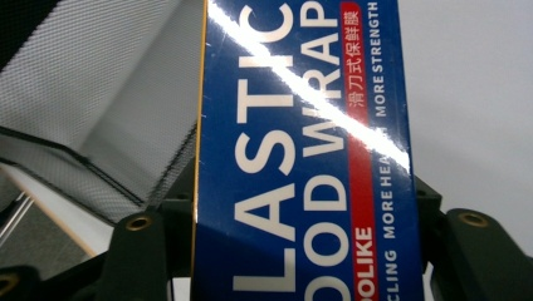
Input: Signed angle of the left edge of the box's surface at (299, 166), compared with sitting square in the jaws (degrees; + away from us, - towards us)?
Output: 5
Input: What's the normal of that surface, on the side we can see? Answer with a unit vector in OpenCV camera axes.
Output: (-0.07, -0.18, -0.98)
